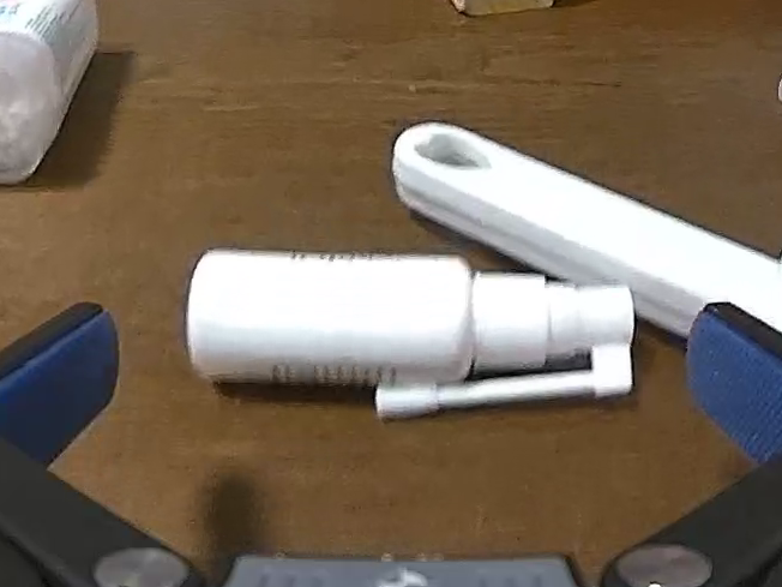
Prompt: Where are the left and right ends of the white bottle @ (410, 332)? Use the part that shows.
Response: (187, 303) and (633, 351)

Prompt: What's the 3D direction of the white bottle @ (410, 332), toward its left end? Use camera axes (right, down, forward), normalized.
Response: [-0.99, -0.12, -0.08]

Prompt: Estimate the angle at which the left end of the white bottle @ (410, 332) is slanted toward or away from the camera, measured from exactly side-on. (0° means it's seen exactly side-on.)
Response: Toward the camera by 7°.

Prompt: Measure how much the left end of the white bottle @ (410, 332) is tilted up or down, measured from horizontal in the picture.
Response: Up by 6°.

